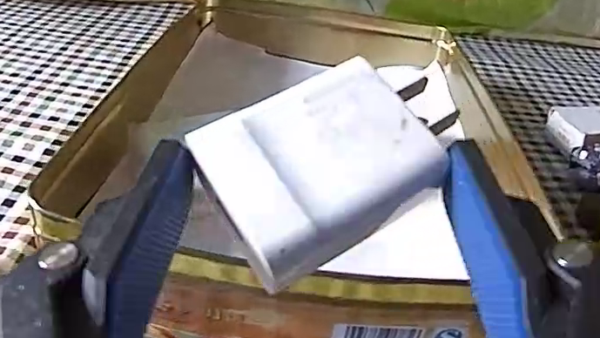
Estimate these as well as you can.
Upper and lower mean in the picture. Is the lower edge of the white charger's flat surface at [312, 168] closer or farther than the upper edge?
closer
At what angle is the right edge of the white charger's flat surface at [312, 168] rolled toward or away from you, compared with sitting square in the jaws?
away by 4°
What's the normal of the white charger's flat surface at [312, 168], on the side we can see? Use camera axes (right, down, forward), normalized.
(0.07, -0.46, -0.89)
